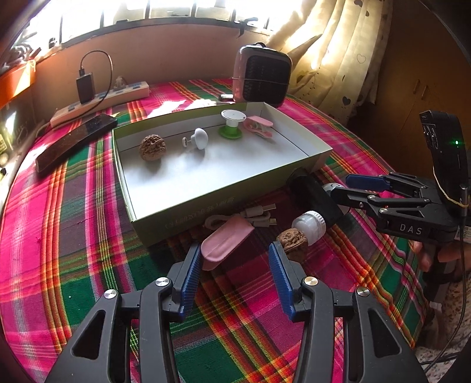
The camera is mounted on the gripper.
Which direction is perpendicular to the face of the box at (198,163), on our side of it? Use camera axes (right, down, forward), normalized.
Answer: [0.16, -0.66, -0.73]
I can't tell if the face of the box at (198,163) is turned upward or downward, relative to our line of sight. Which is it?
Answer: Up.
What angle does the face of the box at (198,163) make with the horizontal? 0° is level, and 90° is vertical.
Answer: 1°.
